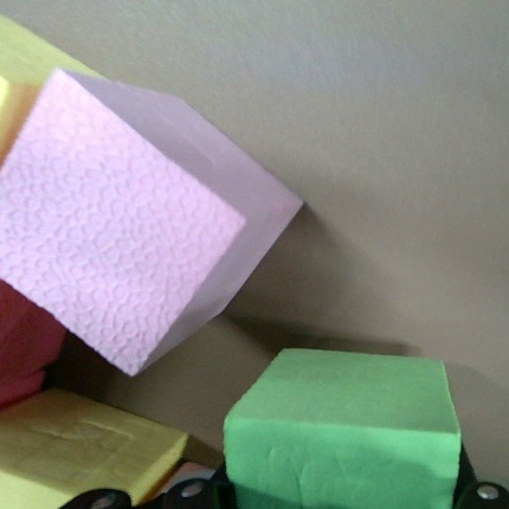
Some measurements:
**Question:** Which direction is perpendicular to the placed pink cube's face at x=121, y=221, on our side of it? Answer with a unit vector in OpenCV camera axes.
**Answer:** [-0.31, 0.20, -0.93]

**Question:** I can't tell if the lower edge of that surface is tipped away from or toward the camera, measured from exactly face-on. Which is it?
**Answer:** Away.

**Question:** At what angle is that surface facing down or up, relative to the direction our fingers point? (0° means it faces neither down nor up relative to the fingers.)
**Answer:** 11 deg down.

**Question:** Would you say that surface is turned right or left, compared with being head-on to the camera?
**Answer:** Left.

